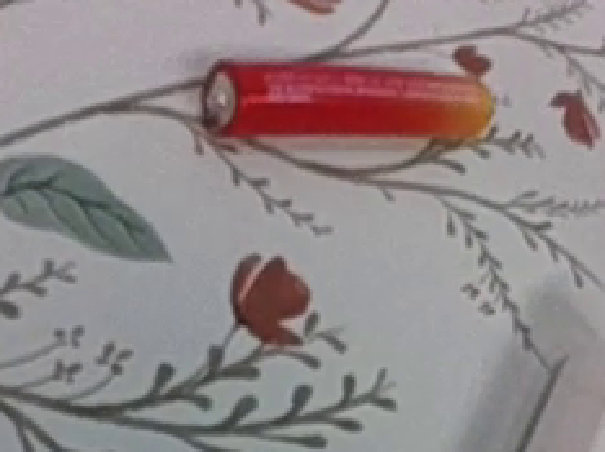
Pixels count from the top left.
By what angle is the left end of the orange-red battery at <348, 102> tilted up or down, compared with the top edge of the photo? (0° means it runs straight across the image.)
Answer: 3 degrees up
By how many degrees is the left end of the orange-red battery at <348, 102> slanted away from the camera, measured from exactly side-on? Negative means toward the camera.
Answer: -39
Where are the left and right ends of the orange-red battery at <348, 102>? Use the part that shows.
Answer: <202, 99> and <492, 113>
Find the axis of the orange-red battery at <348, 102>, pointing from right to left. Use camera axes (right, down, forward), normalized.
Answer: [-0.82, 0.05, -0.57]
